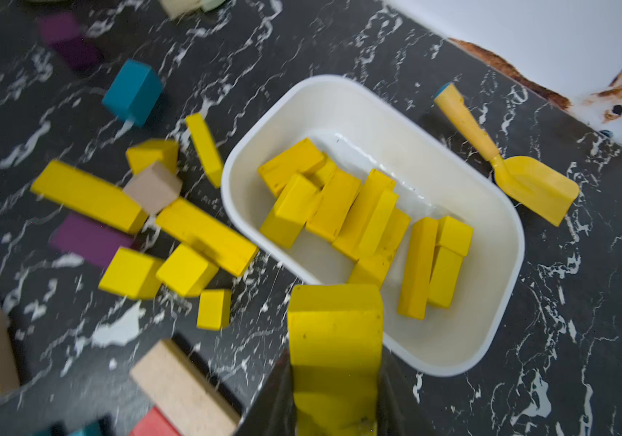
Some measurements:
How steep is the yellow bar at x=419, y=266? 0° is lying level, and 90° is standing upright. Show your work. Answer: Ends: lower x=410, y=317; upper x=426, y=217
Axis, upper to lower (right, down, forward): (-0.30, 0.91, -0.29)
Up: (0.05, -0.27, -0.96)
Result: 1 degree
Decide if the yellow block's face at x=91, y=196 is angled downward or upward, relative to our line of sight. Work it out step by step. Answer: Normal (right, down, forward): (0.02, -0.23, -0.97)
Result: up
